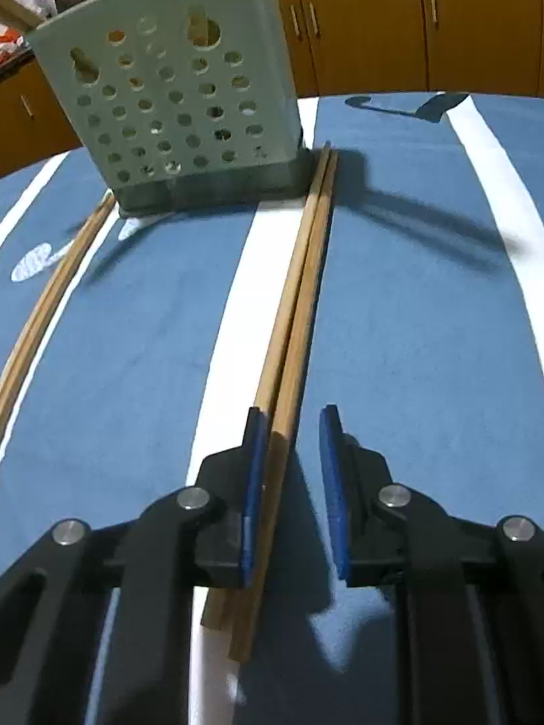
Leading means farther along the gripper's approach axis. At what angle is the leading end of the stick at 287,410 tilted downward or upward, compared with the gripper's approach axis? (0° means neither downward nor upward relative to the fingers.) 39 deg up
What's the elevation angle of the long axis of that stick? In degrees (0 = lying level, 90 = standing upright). 1 deg
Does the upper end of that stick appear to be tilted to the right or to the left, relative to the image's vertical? right
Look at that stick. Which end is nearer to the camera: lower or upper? lower
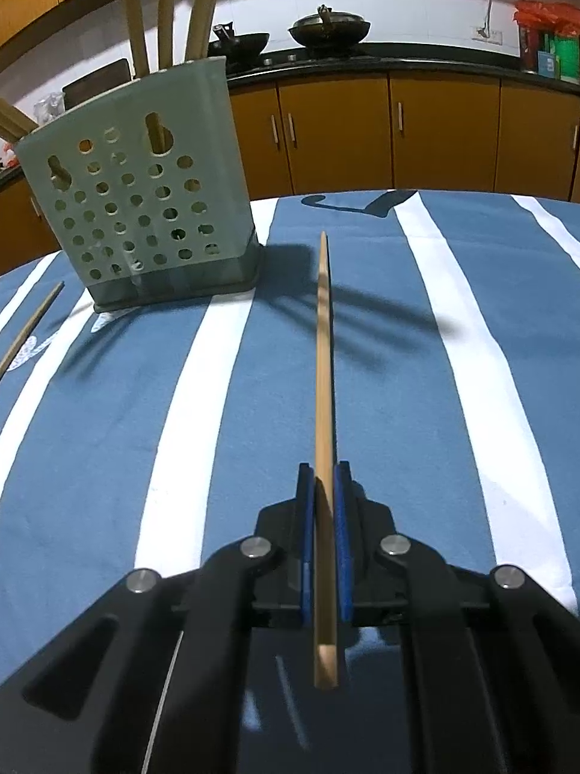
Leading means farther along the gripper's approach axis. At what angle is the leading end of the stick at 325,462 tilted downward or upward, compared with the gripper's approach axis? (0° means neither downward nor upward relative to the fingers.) 30 deg up
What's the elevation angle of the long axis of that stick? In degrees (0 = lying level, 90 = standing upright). 4 deg
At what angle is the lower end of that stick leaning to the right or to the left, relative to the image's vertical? 0 deg
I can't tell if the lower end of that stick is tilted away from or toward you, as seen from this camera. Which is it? toward
